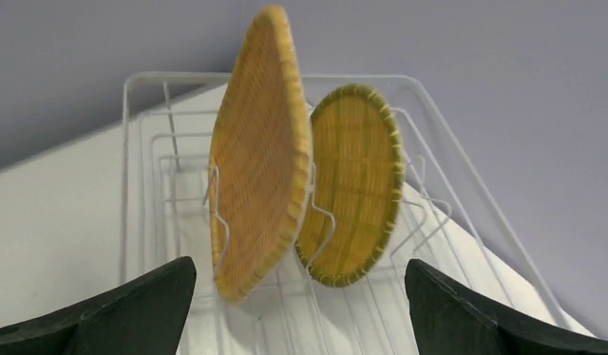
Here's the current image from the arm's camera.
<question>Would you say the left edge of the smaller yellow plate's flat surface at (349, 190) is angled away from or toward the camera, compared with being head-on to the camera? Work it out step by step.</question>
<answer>Normal (right, down, forward): [-0.88, -0.13, -0.47]
Result: away</answer>
